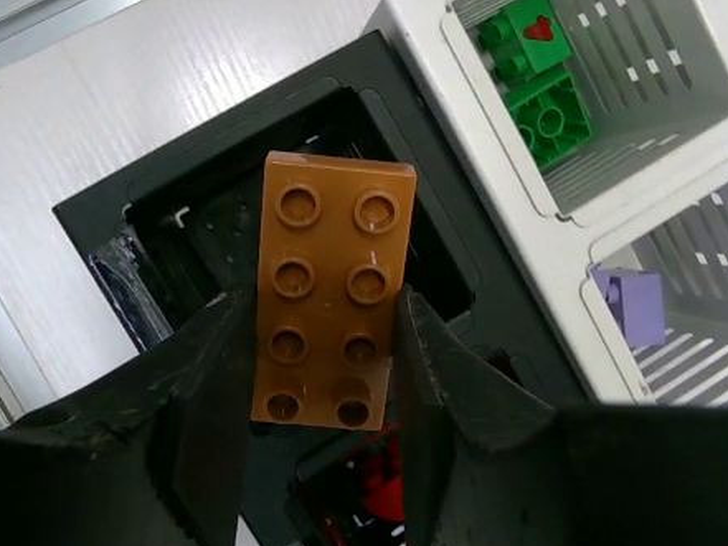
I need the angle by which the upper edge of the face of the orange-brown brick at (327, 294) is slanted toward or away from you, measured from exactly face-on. toward me by 21°
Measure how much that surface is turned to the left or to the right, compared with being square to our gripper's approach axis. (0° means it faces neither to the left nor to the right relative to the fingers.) to the right by 2°
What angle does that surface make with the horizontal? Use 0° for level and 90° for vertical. 17°
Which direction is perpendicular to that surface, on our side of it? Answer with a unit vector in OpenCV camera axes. x=0.04, y=0.33, z=-0.94
